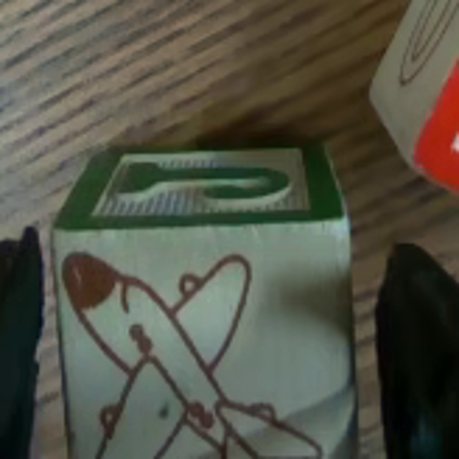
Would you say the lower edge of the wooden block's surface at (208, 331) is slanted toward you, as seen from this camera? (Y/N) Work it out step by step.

Normal (right, down, forward): x=-0.04, y=0.34, z=-0.94
Result: N

